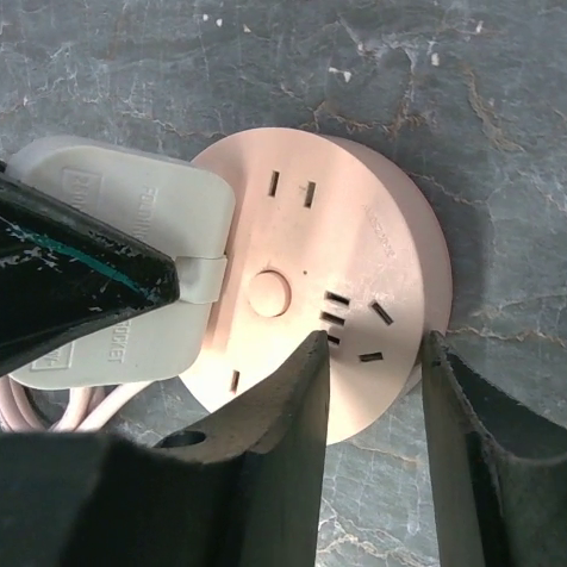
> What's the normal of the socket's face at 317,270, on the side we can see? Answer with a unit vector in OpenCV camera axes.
(-0.53, 0.09, -0.85)
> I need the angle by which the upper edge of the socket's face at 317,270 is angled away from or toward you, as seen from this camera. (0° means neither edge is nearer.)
5 degrees toward me
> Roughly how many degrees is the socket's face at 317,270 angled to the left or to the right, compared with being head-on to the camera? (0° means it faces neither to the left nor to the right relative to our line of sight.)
28 degrees to the left
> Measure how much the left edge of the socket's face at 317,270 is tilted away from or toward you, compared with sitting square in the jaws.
21 degrees away from me
